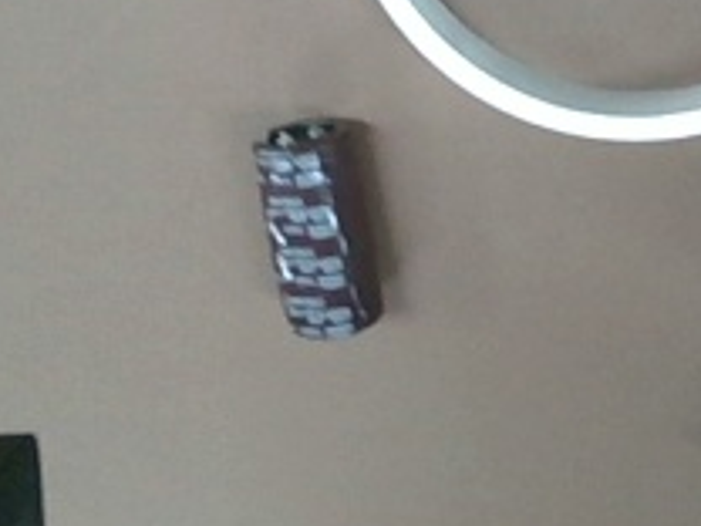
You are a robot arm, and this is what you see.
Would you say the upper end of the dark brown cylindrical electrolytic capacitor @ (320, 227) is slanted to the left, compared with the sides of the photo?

Yes.

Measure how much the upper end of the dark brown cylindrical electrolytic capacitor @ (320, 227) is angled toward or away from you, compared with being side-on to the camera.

Toward me by 19°.

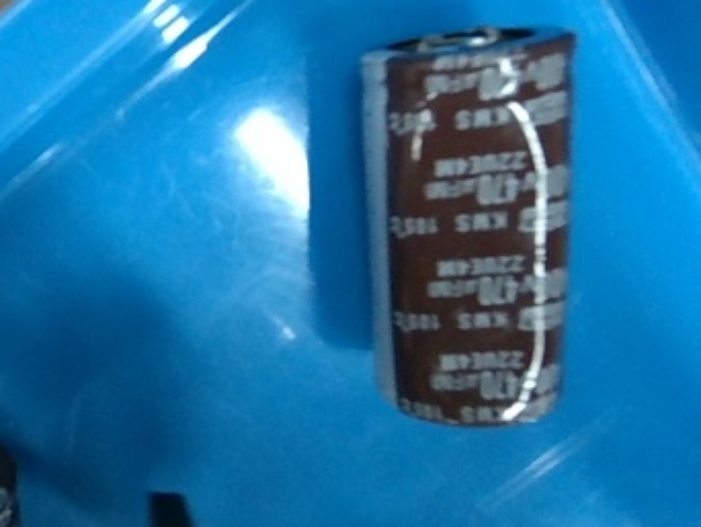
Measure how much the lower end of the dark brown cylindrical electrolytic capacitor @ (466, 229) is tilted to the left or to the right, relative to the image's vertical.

0°.

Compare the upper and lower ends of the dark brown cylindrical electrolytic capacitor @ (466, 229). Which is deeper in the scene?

The lower end.

